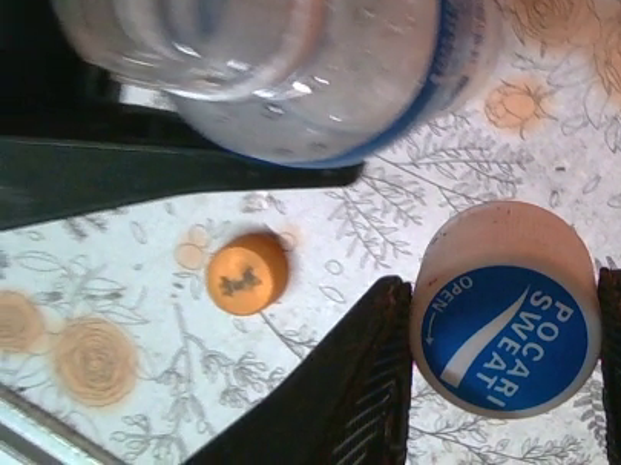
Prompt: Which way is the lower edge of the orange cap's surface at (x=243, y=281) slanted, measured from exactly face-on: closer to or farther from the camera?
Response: Farther from the camera.

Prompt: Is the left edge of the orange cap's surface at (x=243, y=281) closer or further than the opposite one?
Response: Further.

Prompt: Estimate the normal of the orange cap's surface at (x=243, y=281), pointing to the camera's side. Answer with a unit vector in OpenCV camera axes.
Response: x=-0.32, y=0.21, z=-0.92

